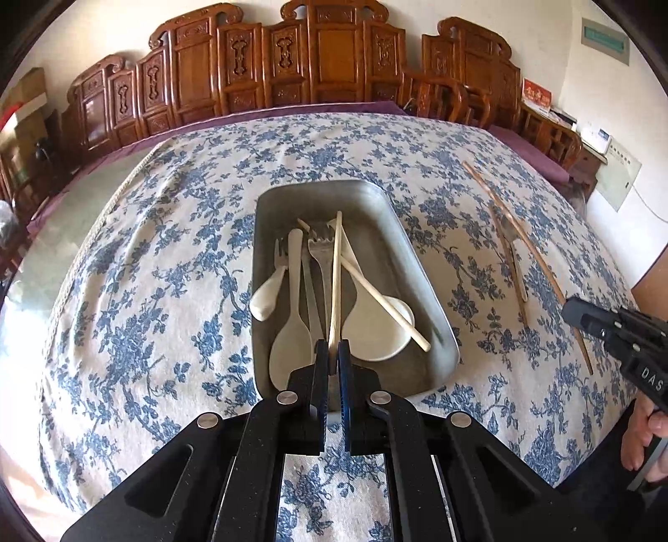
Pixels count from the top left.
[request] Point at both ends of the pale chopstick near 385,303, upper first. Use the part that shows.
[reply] 340,258 and 429,349
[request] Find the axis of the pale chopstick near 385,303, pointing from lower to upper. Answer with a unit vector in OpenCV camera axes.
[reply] x=-0.50, y=-0.55, z=0.67
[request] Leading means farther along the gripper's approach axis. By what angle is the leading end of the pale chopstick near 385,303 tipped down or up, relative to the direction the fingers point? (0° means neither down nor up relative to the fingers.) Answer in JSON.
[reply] {"direction": "up", "degrees": 26}
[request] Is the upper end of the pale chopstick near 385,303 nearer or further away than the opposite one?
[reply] further away
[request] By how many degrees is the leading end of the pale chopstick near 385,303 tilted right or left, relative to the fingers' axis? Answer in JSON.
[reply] {"direction": "left", "degrees": 32}
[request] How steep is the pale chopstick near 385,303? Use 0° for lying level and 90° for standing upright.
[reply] 10°
